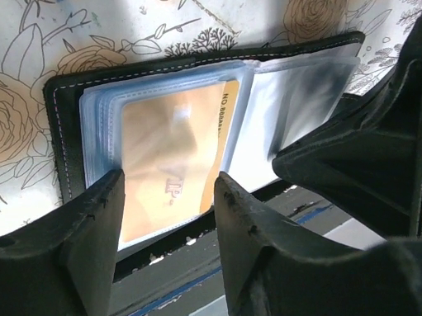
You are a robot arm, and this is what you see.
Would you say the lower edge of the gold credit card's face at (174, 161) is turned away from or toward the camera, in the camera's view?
Away from the camera.
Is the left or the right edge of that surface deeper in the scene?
The right edge.
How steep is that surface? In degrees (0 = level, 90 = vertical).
2°.
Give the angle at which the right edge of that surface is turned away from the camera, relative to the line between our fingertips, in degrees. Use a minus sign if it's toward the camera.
26
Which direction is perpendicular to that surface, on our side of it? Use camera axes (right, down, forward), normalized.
[0.51, 0.62, -0.60]
